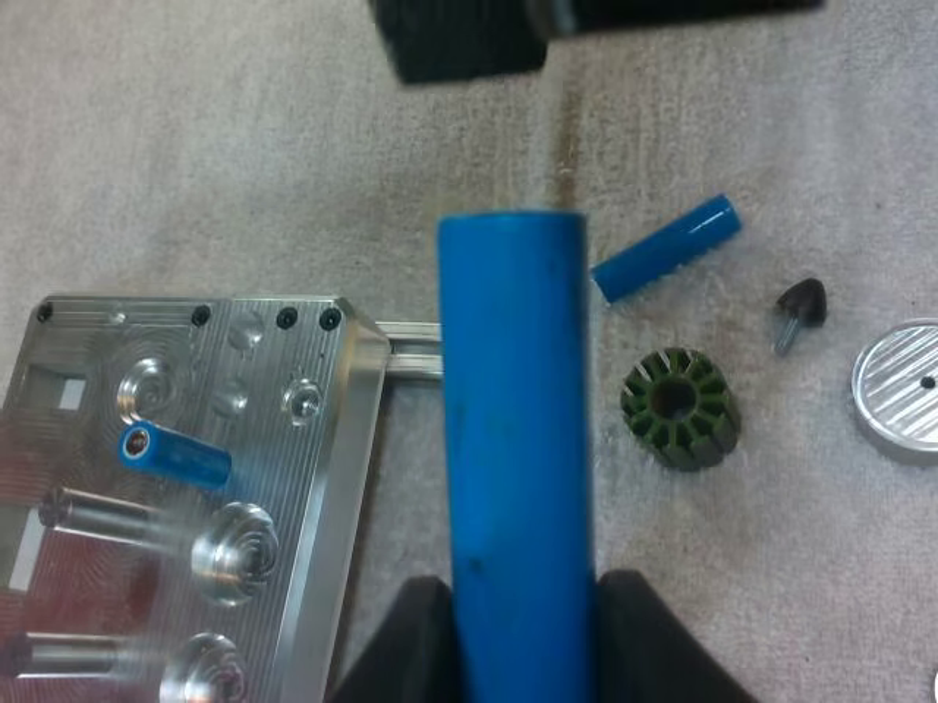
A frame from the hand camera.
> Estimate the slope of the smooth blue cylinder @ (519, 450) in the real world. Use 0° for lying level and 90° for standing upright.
23 degrees
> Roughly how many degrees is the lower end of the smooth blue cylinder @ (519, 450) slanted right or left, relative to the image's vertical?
right by 2 degrees
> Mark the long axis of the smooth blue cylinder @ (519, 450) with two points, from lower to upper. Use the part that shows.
(528, 702) and (511, 213)
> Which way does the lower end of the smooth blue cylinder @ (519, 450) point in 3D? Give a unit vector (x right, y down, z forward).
x=0.04, y=1.00, z=0.07
